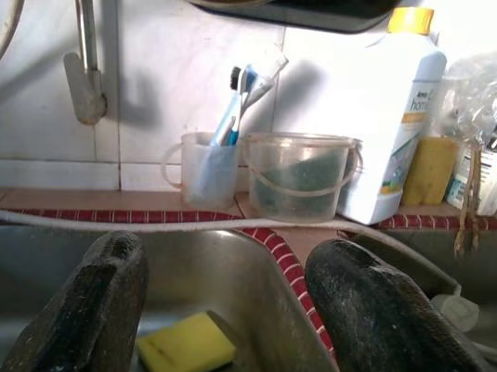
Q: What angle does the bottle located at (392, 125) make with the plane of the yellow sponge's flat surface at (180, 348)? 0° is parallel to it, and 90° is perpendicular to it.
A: 76°
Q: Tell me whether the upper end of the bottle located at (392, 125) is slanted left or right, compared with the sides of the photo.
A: Right
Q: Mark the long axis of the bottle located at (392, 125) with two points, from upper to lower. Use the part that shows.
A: (420, 7) and (368, 224)
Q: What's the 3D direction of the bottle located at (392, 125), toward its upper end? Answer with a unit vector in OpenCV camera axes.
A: (0.09, -0.96, -0.28)
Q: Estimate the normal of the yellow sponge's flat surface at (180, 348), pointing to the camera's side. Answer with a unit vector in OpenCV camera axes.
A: (0.12, -0.85, -0.51)
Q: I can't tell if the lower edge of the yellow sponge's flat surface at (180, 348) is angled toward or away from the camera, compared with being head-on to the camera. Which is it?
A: Toward
